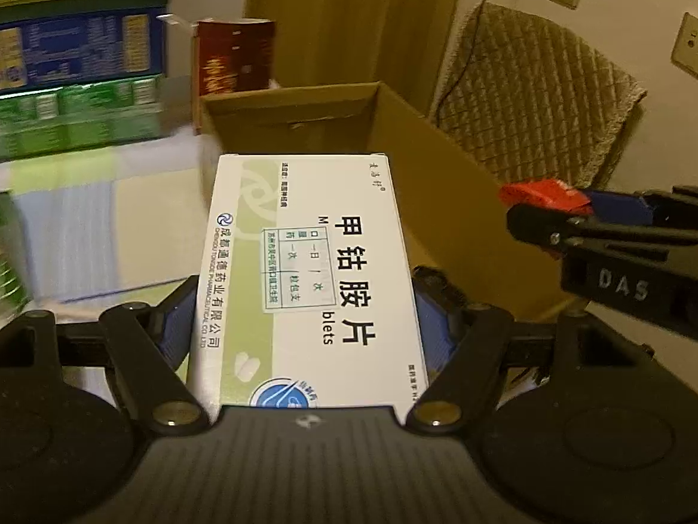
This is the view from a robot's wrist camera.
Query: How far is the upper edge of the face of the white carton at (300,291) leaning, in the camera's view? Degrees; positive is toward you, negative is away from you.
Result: -31
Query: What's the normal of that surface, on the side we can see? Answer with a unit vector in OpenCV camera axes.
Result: x=0.07, y=-0.57, z=-0.82
